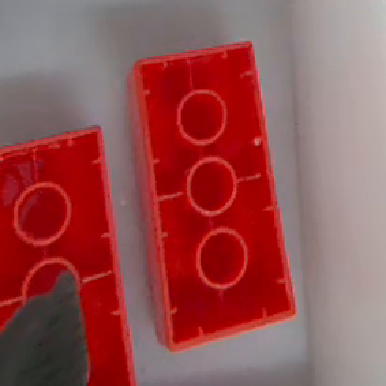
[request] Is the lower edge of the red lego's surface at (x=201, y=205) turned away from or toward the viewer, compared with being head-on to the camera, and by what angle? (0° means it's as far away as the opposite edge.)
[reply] 2 degrees toward the viewer
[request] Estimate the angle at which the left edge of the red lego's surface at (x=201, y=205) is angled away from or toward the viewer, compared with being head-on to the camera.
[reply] 6 degrees toward the viewer
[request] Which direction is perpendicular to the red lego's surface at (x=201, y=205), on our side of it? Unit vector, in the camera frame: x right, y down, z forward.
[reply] x=0.10, y=-0.04, z=-0.99
